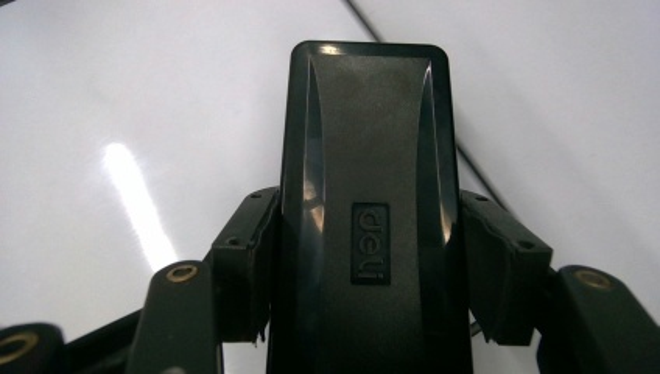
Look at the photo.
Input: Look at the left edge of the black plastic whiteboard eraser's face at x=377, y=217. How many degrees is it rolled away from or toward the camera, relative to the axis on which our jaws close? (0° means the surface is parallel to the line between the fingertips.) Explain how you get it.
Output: Normal (right, down, forward): (-0.01, -0.30, -0.95)
Line between the fingertips: (1.00, 0.01, 0.01)
Result: 1° away
